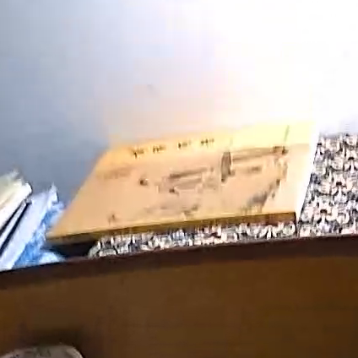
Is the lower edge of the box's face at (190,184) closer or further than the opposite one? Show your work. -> Normal (right, down, forward): x=-0.32, y=-0.84, z=-0.44
Result: closer
